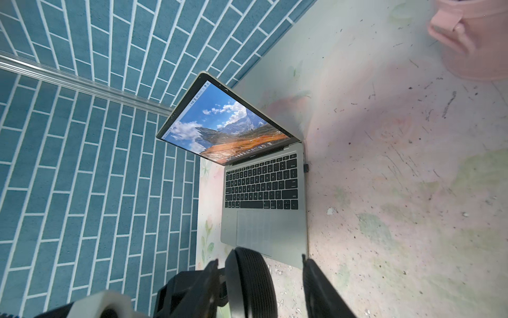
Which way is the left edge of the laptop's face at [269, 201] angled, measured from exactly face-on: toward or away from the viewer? away
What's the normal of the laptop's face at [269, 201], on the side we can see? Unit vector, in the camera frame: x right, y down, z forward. x=-0.78, y=-0.15, z=-0.61
